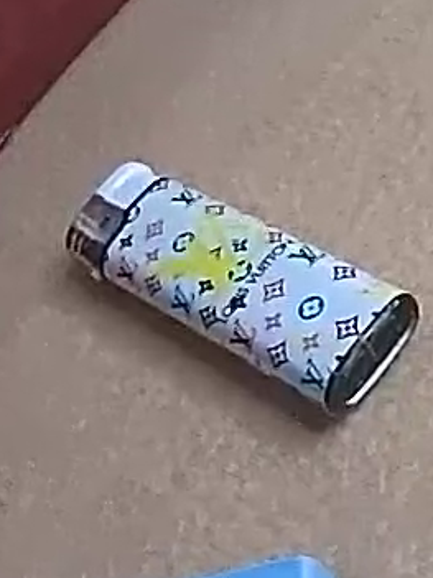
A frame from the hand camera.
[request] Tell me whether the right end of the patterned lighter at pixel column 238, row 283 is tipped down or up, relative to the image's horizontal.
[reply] Down
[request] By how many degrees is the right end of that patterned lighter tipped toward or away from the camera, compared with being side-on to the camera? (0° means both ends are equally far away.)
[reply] 46° toward
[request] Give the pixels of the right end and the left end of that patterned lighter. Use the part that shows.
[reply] column 390, row 374 and column 89, row 193
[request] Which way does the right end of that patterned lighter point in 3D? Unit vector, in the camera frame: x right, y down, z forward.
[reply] x=0.60, y=0.37, z=-0.71
